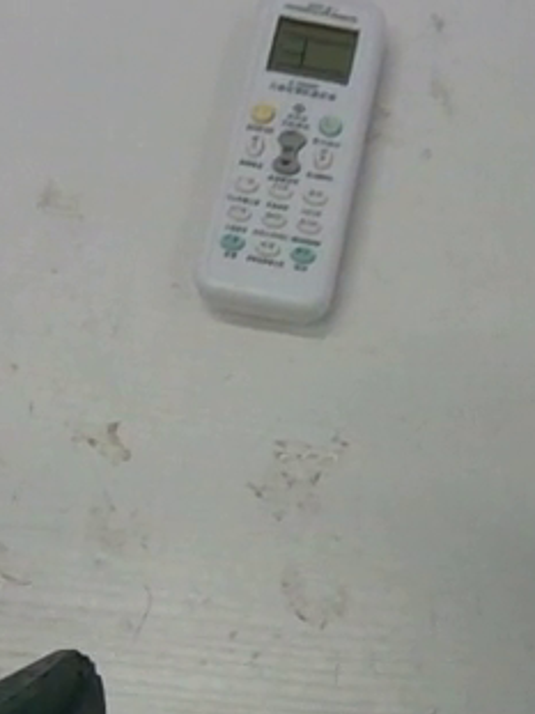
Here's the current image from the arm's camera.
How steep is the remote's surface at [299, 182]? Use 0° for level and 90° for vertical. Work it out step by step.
Normal (right, down, forward): (-0.05, -0.40, -0.92)
Up: (-0.06, -0.40, -0.91)
Result: 1°.
